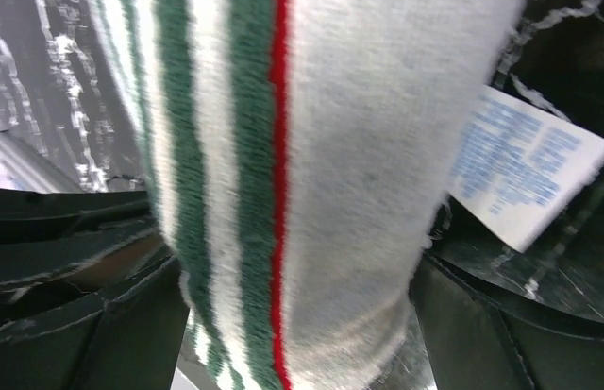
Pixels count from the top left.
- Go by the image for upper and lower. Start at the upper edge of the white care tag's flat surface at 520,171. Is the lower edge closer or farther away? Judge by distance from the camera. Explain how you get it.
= Normal (right, down, forward): [-0.62, 0.36, -0.70]
Result: Farther away.
